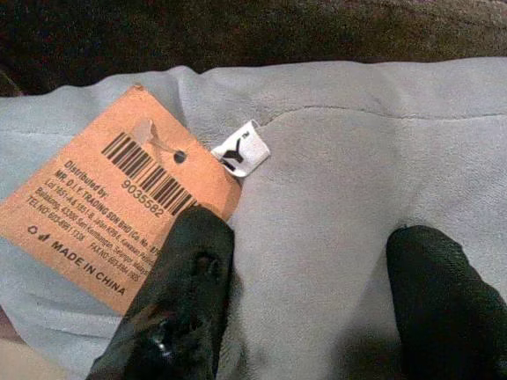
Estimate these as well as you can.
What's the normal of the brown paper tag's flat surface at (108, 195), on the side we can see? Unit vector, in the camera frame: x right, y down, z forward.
x=0.30, y=-0.07, z=-0.95
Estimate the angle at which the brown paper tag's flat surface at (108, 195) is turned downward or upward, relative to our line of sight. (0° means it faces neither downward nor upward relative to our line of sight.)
Up by 3°.
